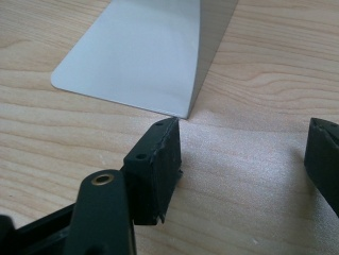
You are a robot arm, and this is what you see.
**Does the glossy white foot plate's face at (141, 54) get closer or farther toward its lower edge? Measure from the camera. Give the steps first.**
Normal (right, down, forward): x=-0.20, y=-0.48, z=-0.85
Result: Closer.

